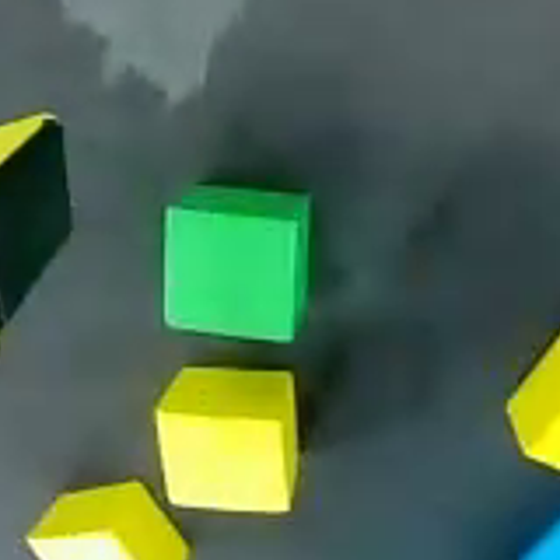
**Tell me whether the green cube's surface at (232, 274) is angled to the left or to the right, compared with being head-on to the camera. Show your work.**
Normal (right, down, forward): [-0.14, 0.31, -0.94]
Result: to the left

